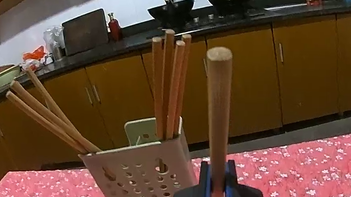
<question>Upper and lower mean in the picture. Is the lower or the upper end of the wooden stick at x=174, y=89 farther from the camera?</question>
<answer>lower</answer>
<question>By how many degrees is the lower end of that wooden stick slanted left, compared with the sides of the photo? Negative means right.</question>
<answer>7</answer>
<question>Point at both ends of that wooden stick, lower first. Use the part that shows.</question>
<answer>x=169, y=139 and x=180, y=40</answer>
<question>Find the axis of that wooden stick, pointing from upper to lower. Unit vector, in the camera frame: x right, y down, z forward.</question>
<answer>[-0.09, 0.72, 0.69]</answer>
